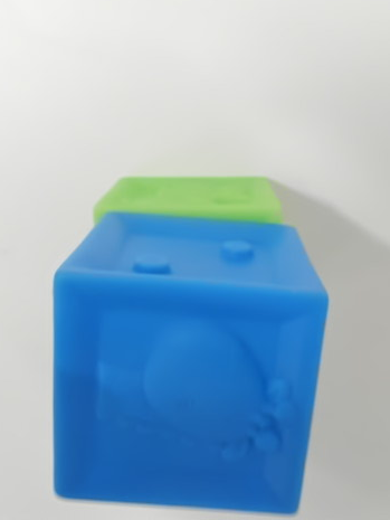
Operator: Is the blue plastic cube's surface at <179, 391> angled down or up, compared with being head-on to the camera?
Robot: Down
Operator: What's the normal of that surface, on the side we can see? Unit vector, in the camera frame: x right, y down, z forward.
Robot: x=-0.01, y=0.27, z=-0.96
